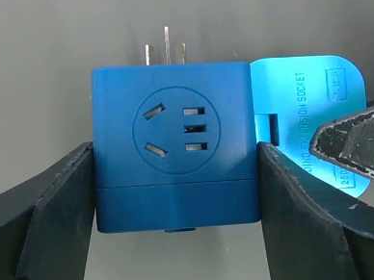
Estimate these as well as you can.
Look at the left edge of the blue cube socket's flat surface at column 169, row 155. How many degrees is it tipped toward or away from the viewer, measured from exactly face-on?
toward the viewer by 2°
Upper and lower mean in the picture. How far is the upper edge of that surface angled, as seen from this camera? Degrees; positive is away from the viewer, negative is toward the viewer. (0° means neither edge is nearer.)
1
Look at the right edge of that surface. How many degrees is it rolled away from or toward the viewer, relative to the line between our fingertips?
away from the viewer by 4°
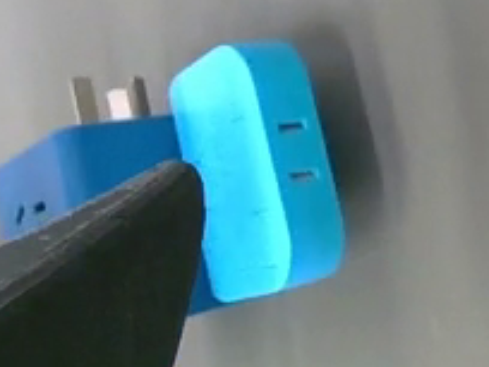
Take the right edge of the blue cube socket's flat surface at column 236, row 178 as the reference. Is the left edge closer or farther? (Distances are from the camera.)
farther
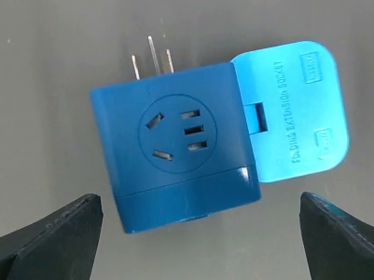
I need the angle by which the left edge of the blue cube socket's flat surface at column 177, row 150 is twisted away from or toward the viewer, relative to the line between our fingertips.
toward the viewer by 9°
